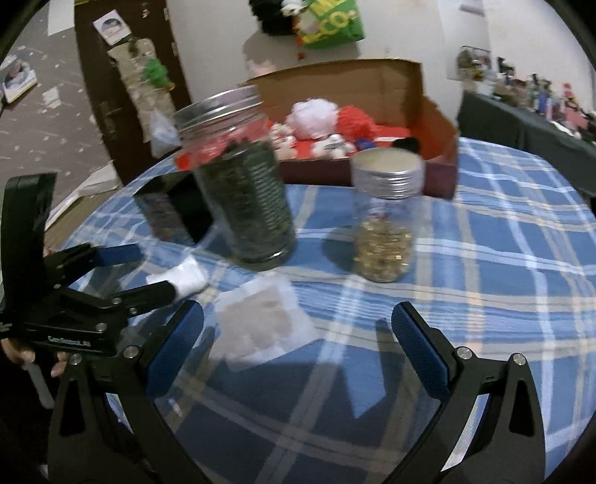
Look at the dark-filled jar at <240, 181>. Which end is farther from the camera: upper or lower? The lower end.
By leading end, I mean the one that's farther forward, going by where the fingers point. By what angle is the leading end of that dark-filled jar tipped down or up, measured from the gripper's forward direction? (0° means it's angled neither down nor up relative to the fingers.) 66° down.
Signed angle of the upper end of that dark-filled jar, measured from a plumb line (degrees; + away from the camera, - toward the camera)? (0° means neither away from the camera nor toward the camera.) 3
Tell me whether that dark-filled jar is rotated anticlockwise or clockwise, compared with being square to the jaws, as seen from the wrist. Anticlockwise.
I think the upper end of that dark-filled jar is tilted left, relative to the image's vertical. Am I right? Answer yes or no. Yes.
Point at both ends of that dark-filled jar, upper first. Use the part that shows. <211, 96> and <272, 266>
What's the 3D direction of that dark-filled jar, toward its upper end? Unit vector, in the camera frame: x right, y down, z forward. x=-0.20, y=-0.75, z=-0.63
